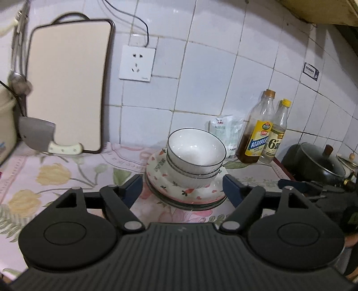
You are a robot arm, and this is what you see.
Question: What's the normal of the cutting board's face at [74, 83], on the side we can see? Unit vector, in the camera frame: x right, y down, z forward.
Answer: [0.18, 0.41, -0.89]

